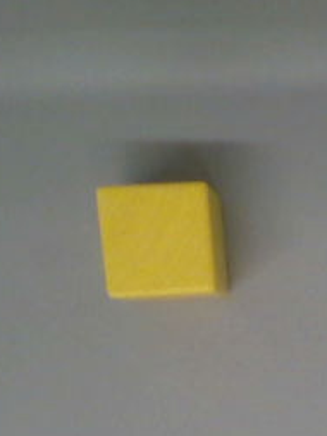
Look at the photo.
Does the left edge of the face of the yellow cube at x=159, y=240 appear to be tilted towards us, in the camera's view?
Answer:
Nope
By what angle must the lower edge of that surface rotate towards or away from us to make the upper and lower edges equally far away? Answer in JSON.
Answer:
{"turn": "away", "degrees": 5}
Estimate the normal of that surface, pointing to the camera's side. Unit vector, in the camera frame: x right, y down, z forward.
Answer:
(-0.17, -0.11, -0.98)
